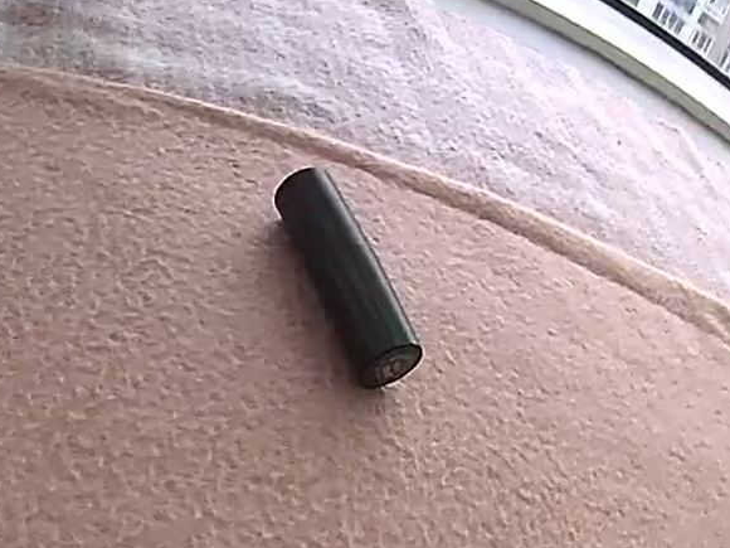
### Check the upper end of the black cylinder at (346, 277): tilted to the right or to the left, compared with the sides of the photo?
To the left.

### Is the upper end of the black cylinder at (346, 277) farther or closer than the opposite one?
Farther.

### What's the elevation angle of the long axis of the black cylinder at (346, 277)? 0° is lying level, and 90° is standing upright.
3°.

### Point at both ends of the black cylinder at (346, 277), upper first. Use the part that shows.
(292, 174) and (393, 383)

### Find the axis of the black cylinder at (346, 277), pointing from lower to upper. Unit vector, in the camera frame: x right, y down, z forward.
x=-0.42, y=-0.79, z=0.45

